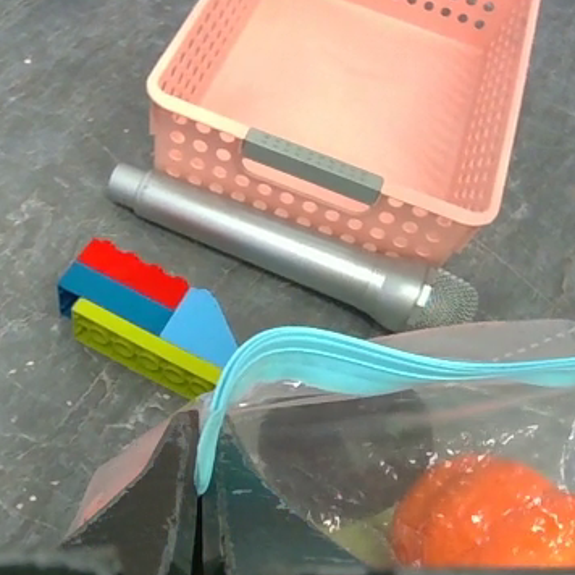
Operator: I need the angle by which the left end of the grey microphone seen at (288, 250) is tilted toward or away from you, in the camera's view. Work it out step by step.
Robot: Ends: left (110, 177); right (470, 324)
Axis, right to left (right, down, forward): (-0.92, -0.39, 0.11)
Result: Away by 8°
